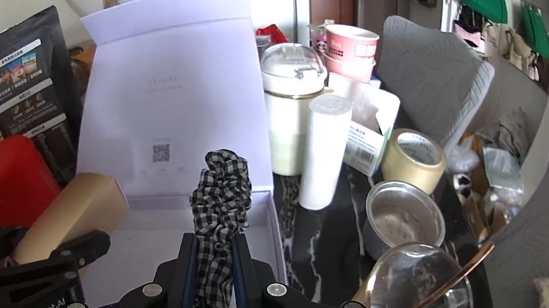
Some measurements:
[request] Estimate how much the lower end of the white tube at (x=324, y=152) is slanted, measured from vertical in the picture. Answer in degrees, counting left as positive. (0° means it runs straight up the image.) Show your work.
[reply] Ends: lower (x=313, y=210); upper (x=331, y=94)
Result: 9
